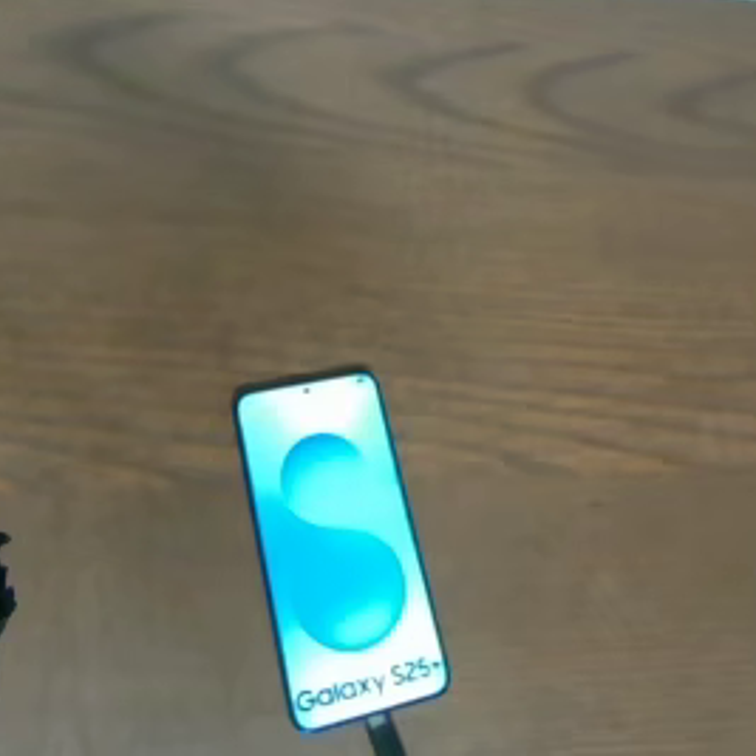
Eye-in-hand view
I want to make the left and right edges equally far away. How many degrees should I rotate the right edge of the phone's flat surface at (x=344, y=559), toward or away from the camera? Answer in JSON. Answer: {"turn": "toward", "degrees": 9}
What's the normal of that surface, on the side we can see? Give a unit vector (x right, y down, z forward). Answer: x=0.19, y=-0.30, z=-0.93
